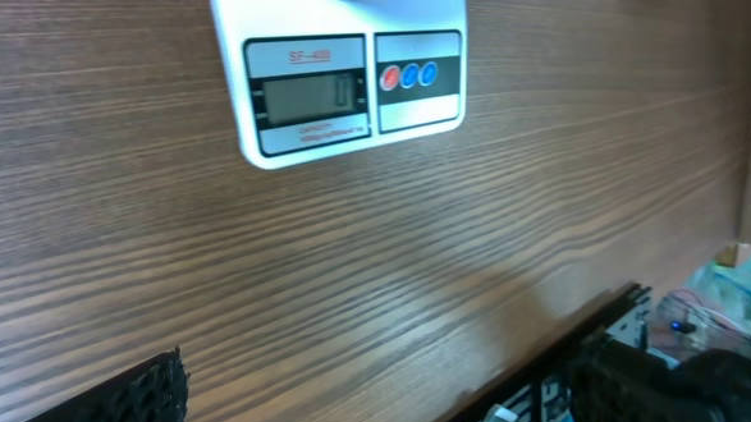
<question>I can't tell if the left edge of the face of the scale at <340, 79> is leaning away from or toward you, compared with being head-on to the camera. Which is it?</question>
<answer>Toward.</answer>
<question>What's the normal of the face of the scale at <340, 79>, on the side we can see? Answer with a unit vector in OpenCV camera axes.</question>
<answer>(0.58, 0.27, -0.77)</answer>
